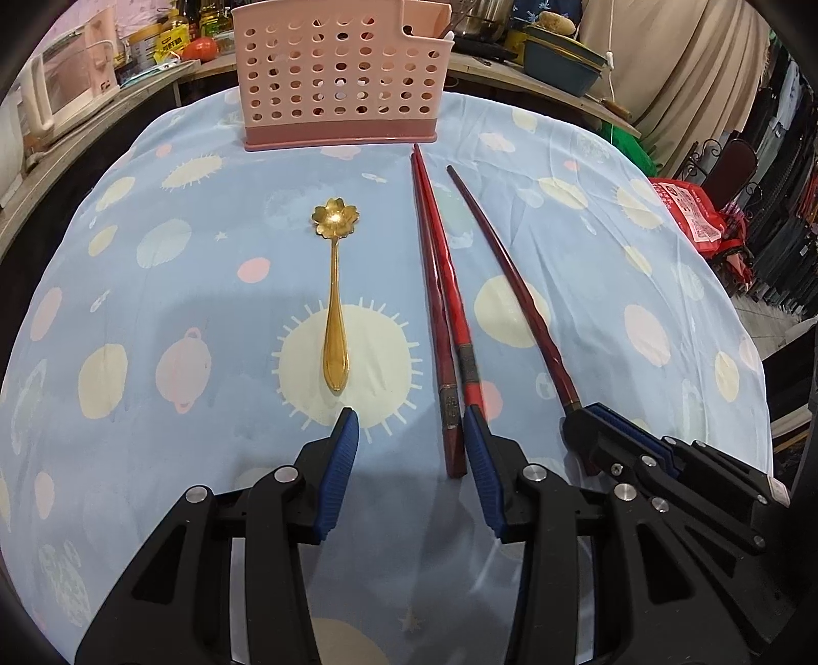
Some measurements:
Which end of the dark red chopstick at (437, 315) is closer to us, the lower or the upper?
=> Lower.
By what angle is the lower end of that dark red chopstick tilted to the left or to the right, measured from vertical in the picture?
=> Right by 8°.
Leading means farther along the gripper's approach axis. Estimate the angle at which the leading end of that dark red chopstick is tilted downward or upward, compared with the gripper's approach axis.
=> Up by 44°.
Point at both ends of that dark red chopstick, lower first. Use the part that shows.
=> (457, 477) and (412, 153)
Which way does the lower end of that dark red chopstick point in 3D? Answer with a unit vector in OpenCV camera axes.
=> [0.07, 0.86, -0.51]
